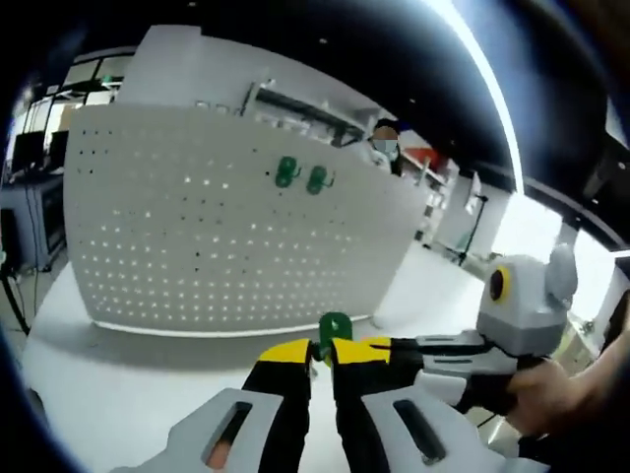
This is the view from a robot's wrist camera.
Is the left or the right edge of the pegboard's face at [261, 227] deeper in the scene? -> Right.
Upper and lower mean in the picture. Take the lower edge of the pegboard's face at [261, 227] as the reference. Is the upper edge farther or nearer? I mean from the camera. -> Nearer.
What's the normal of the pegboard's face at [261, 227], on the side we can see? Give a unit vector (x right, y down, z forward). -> x=0.45, y=0.42, z=-0.79
